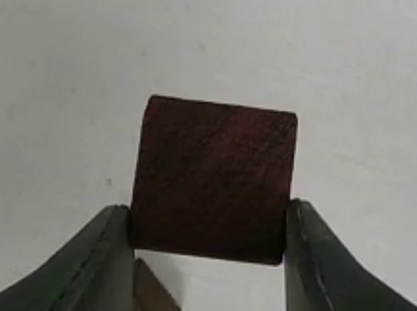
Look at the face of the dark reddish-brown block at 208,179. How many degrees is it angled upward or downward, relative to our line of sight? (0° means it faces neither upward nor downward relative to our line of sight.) Up by 3 degrees.
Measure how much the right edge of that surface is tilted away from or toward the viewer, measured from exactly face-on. 0 degrees.
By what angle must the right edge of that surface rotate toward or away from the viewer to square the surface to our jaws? Turn it toward the viewer by 3 degrees.
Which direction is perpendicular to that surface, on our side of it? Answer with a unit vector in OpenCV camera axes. [0.00, -0.09, -1.00]
